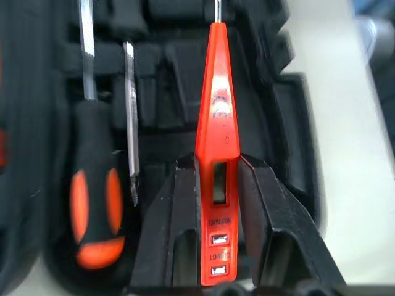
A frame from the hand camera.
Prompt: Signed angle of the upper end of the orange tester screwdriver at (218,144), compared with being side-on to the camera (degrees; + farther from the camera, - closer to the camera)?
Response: 0

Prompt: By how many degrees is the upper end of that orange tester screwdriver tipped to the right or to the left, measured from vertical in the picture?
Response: 0 deg

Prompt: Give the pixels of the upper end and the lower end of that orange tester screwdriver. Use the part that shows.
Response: (218,0) and (219,286)

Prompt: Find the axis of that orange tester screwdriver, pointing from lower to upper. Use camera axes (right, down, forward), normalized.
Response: (-0.01, -1.00, -0.01)

